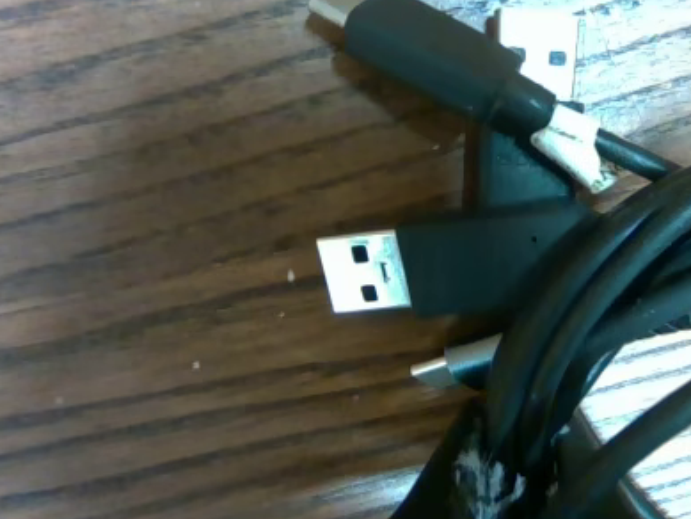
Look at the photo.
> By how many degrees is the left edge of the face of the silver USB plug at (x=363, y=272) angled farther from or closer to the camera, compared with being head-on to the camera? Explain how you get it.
Normal (right, down, forward): x=-0.22, y=0.25, z=-0.94
Result: 12 deg farther.
